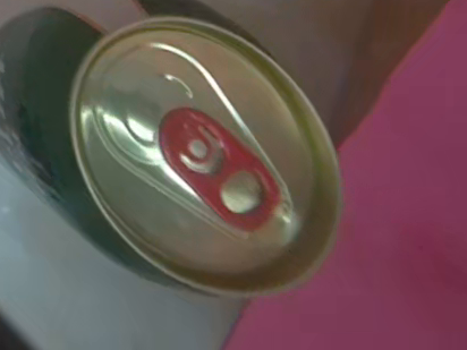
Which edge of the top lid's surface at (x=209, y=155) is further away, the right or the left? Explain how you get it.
Normal (right, down, forward): x=0.40, y=0.18, z=-0.90
Result: Right
